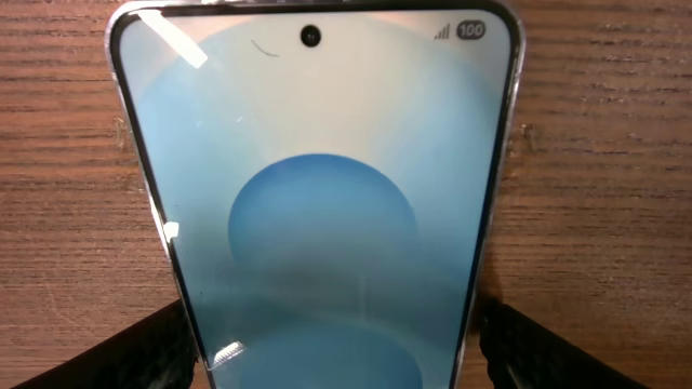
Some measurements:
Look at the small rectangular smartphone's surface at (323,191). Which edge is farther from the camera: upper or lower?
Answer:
lower
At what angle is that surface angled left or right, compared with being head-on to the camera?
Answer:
left by 4°
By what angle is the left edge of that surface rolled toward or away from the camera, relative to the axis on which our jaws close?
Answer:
0°
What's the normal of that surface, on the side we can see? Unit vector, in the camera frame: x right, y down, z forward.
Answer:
[0.00, 0.43, -0.90]
